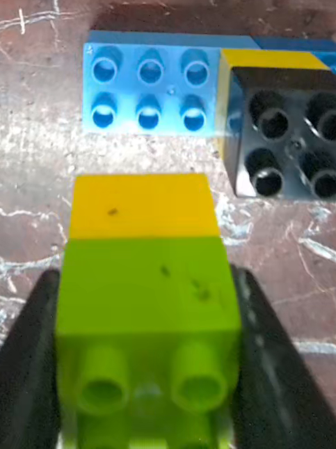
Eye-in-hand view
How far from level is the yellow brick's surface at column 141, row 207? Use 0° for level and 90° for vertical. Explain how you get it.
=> Normal (right, down, forward): [0.01, -0.78, -0.63]
Up: [0.06, 0.56, -0.83]
Result: 85°
